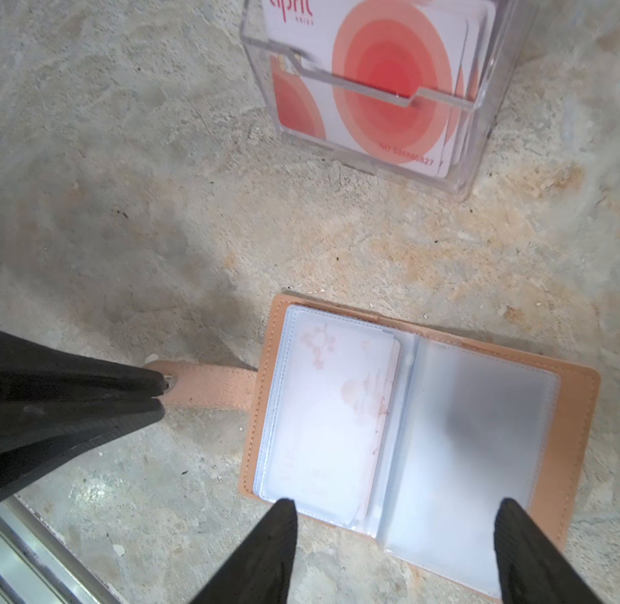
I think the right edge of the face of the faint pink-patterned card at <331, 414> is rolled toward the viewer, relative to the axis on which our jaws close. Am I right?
yep
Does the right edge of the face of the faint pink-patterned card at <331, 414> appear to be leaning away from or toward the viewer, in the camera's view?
toward the viewer
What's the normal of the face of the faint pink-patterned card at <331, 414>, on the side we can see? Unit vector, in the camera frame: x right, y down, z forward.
x=-0.40, y=-0.08, z=-0.91
